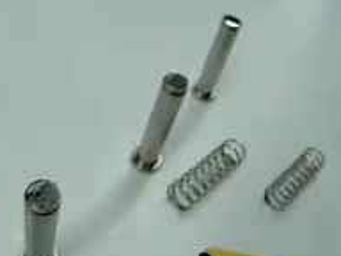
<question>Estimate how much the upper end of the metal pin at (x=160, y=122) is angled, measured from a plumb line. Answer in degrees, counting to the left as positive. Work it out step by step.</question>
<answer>Ends: upper (x=178, y=73); lower (x=141, y=170)
Axis, lower to upper (right, down, forward): [0.27, -0.64, -0.72]
Up: [0.28, -0.64, -0.71]
Result: 1</answer>
